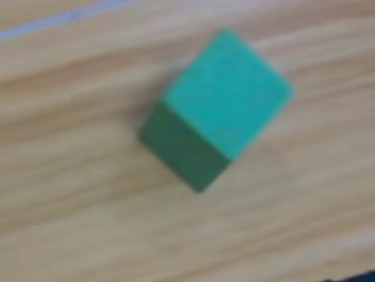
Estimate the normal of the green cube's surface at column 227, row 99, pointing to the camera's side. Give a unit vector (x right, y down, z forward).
[0.27, -0.37, -0.89]
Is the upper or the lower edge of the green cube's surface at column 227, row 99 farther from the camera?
The upper edge.
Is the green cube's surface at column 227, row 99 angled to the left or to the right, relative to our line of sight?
To the right.
